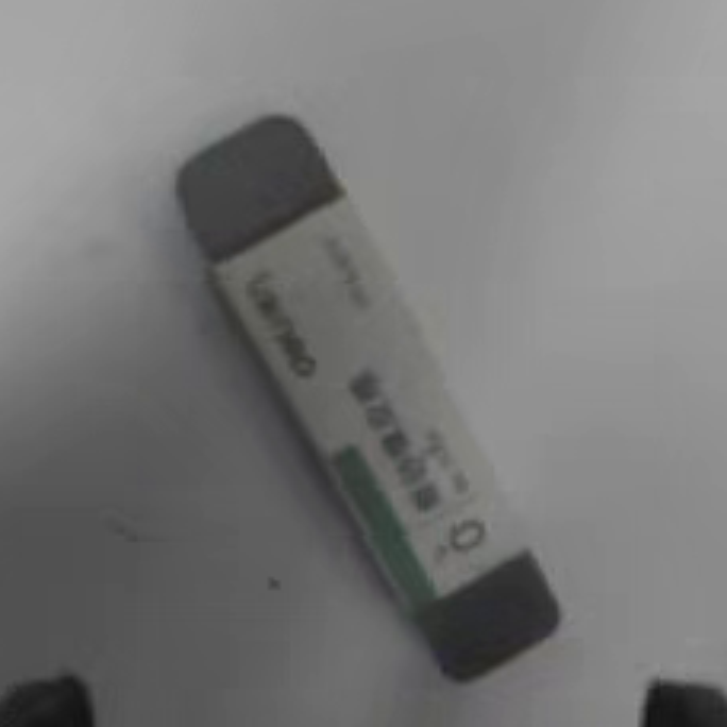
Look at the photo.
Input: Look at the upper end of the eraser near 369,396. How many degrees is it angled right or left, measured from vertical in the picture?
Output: Left by 29°.
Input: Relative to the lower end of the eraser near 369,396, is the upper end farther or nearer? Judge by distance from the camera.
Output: Nearer.
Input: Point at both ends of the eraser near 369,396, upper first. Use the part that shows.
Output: 227,138 and 512,657
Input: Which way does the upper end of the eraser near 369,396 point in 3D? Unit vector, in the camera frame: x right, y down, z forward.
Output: [-0.46, -0.85, -0.25]
